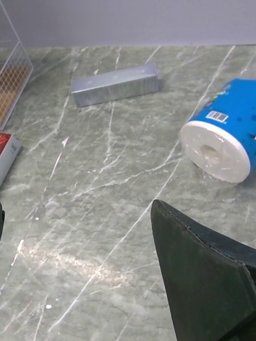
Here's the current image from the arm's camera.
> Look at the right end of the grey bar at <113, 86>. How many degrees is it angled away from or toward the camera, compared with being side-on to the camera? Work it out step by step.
Ends: right <157, 76>; left <71, 95>
Axis, left to right (right, down, forward): x=0.99, y=-0.15, z=-0.07
Result: Toward by 4°
